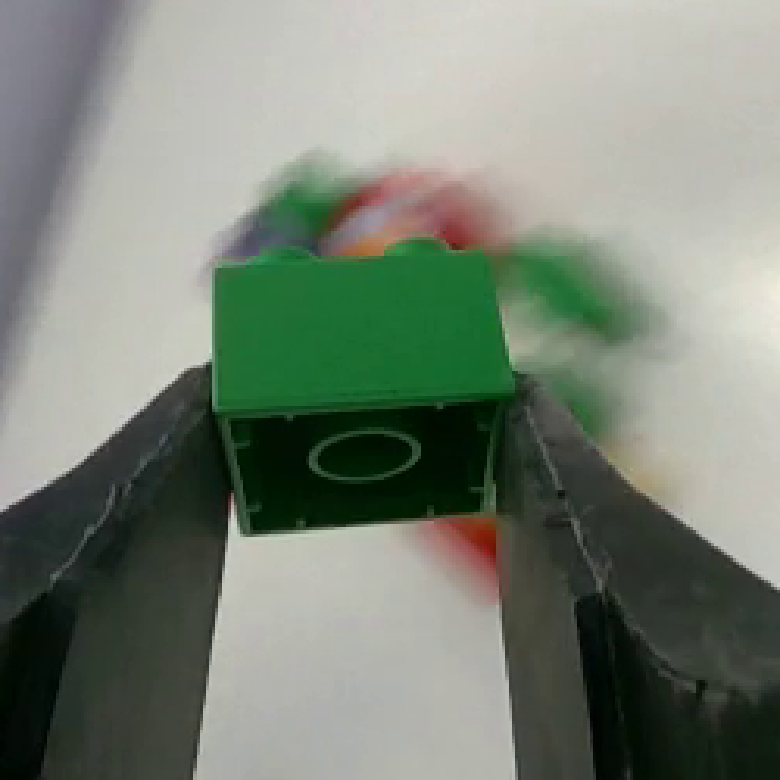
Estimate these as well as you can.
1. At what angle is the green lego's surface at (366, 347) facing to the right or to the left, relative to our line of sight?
0 deg
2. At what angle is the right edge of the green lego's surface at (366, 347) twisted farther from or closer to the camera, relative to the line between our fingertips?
Farther by 2 deg
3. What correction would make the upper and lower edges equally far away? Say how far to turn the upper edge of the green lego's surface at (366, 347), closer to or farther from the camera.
Turn it closer to the camera by 36 deg
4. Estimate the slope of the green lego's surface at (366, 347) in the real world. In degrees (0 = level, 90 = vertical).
51 deg
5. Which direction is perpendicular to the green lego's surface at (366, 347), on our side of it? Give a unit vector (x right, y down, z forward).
(0.02, -0.56, -0.83)
